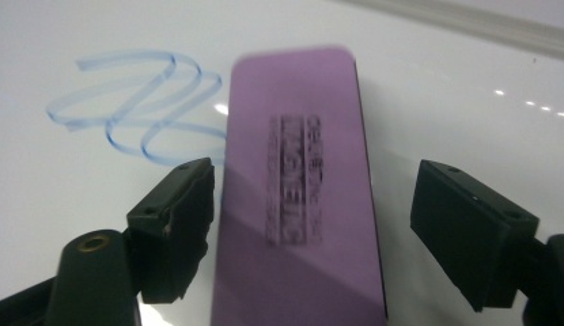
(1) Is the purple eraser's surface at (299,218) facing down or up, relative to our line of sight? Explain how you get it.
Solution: Normal (right, down, forward): (-0.13, -0.38, -0.91)
Result: up
